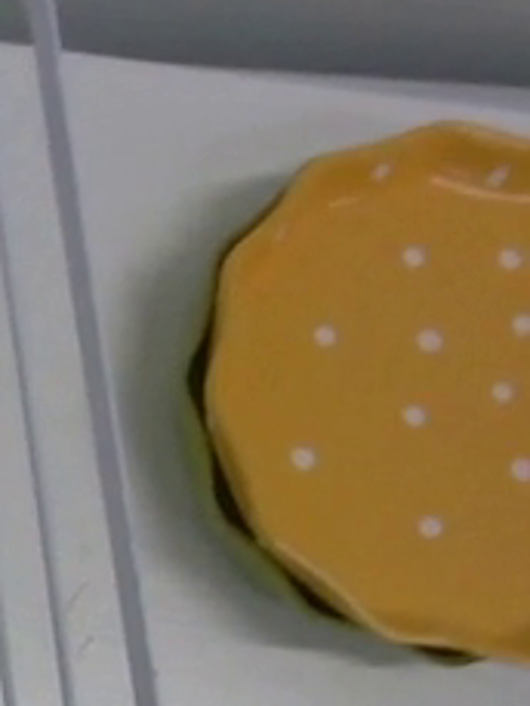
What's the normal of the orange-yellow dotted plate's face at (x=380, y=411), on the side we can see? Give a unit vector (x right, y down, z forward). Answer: [0.51, -0.34, -0.79]
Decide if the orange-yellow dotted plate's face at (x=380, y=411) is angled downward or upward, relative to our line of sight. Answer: Up.
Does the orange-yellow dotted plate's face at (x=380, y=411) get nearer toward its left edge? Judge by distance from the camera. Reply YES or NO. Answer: YES
